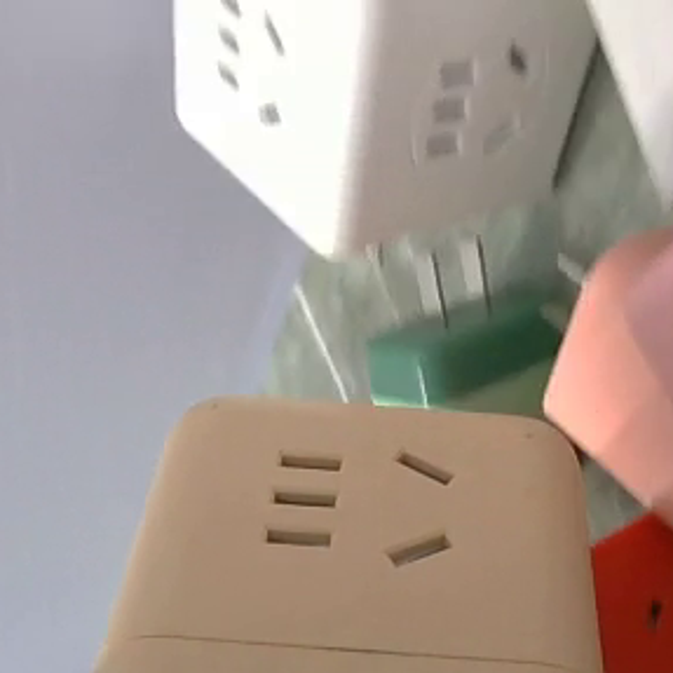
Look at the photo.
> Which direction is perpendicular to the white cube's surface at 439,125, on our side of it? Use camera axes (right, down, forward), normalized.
x=0.54, y=0.57, z=-0.62
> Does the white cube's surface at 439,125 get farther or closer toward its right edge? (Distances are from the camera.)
Farther.
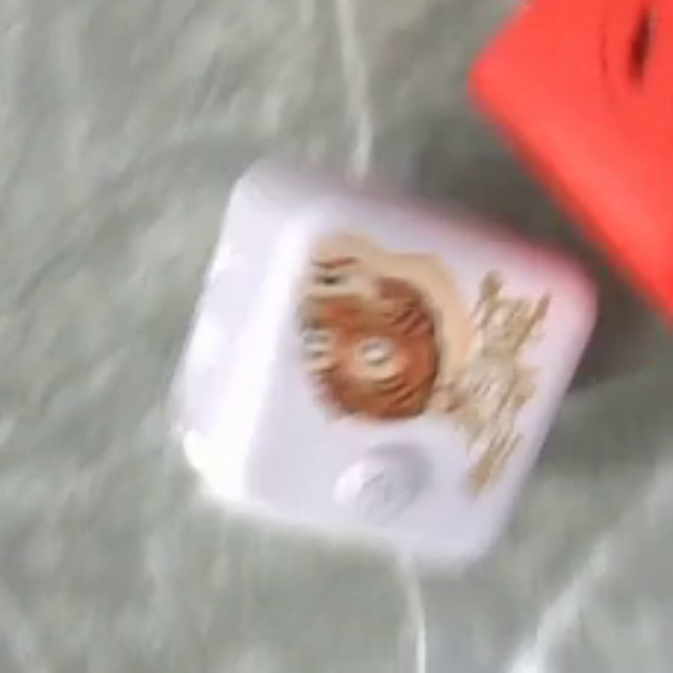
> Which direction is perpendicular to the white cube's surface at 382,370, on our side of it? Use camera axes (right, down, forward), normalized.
x=0.12, y=0.19, z=-0.97
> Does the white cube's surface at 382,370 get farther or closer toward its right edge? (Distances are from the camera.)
Farther.
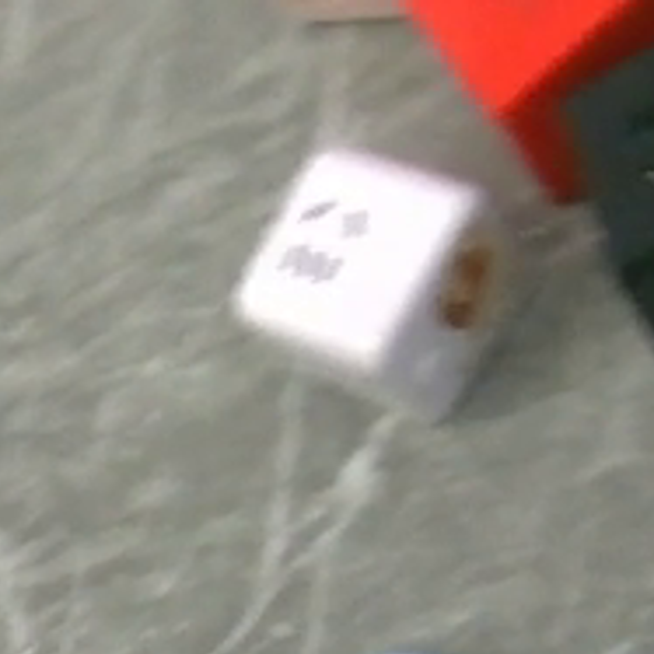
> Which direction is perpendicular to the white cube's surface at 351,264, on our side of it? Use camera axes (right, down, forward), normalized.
x=-0.42, y=-0.38, z=-0.82
